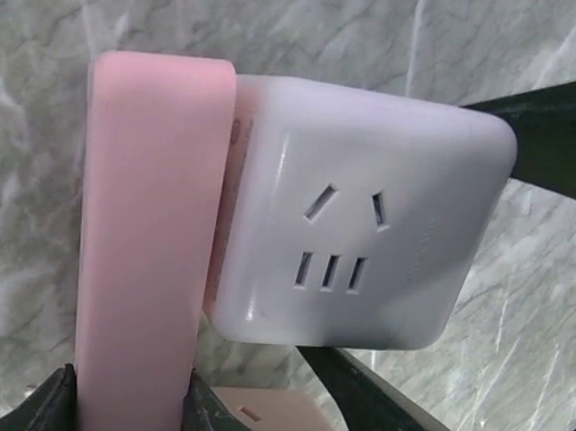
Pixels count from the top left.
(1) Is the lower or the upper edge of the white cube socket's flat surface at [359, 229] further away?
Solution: The lower edge
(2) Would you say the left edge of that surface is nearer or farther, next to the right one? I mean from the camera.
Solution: Nearer
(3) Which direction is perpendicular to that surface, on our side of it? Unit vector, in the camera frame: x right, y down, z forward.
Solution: [0.38, 0.28, -0.88]
